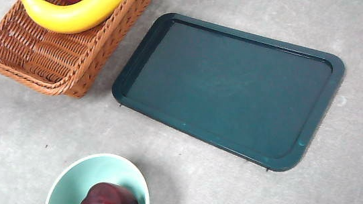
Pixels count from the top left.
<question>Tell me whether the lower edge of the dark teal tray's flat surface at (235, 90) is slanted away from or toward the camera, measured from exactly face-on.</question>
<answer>toward</answer>
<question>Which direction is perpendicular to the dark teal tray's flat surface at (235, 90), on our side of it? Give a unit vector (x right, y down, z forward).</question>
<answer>x=-0.19, y=-0.52, z=-0.83</answer>
